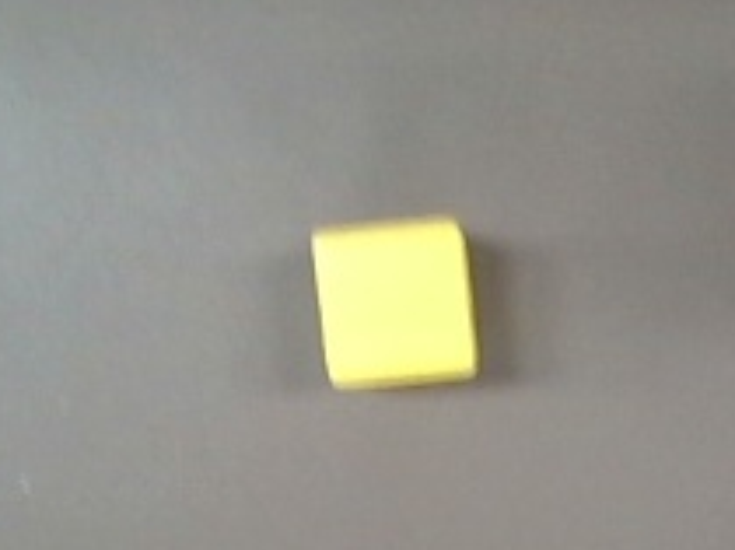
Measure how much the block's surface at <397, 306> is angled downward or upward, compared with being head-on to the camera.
0 degrees
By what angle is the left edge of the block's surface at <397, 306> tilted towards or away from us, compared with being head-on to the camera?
5 degrees away from us
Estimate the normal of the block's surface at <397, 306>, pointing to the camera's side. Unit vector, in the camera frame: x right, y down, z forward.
[-0.12, -0.03, -0.99]
